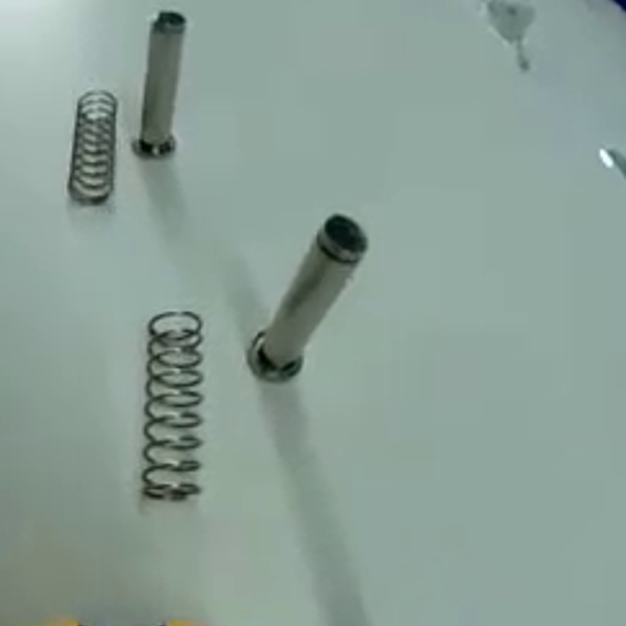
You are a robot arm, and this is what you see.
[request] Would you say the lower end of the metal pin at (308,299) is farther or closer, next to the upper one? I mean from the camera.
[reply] farther
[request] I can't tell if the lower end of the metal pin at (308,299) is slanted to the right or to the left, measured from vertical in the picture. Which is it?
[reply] left
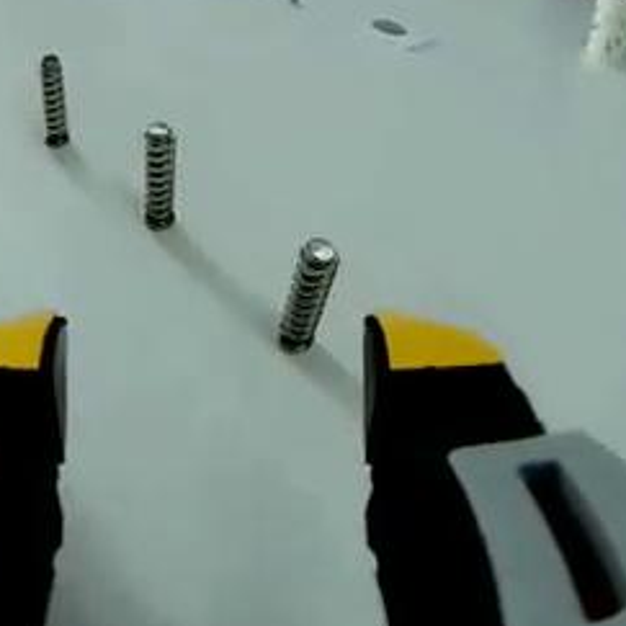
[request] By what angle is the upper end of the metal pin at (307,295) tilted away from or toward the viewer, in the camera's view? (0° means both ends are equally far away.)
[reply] toward by 49°
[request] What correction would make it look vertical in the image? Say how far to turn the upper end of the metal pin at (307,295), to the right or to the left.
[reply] turn it left by 17°
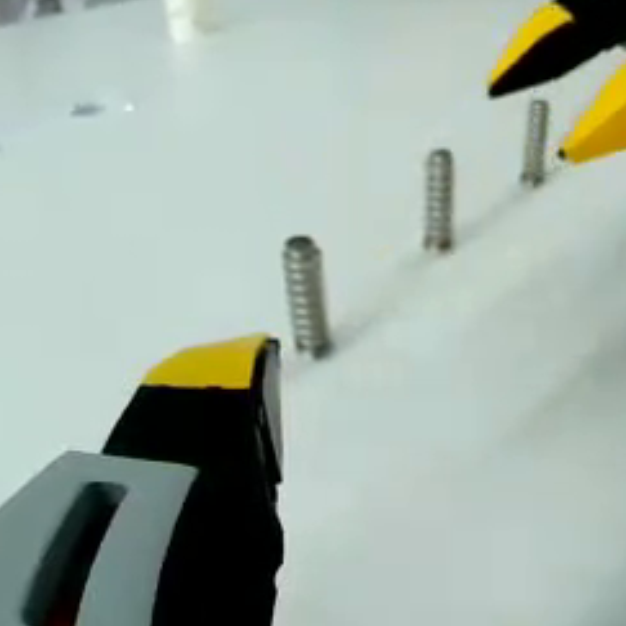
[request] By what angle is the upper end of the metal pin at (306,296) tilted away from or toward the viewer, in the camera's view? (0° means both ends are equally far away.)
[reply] toward by 42°
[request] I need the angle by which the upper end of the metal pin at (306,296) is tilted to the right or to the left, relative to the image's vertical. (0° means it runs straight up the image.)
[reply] left by 7°
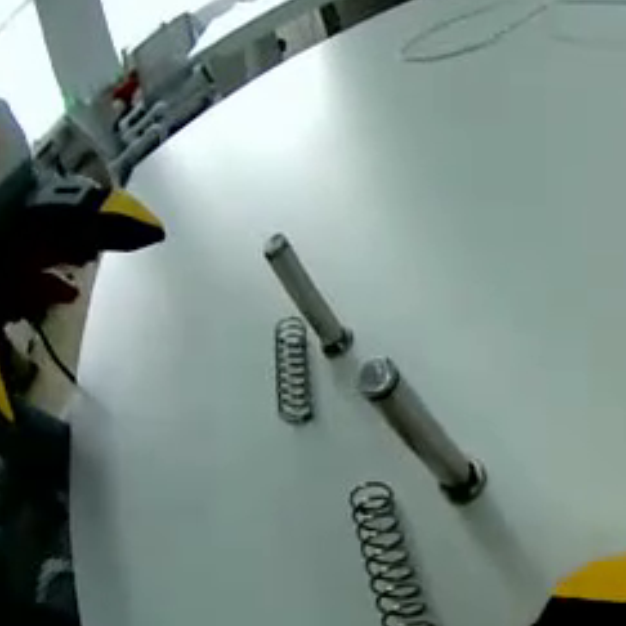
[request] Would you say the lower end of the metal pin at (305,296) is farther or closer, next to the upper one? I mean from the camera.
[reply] farther
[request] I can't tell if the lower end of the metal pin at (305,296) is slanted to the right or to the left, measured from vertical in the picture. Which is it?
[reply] right
